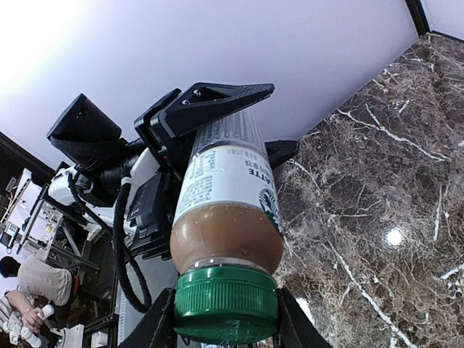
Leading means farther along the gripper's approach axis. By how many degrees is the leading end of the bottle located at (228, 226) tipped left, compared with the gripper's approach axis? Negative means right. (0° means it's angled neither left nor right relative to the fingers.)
-1

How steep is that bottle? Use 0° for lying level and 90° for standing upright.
2°

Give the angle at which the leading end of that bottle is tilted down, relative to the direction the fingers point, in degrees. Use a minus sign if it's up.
-18

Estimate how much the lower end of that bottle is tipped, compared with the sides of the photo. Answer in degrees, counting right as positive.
-1

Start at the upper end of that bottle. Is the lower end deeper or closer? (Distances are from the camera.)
closer

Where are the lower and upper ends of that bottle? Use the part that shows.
(226, 344) and (230, 108)

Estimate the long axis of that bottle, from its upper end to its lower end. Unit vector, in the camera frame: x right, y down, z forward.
(0.00, 0.68, -0.73)

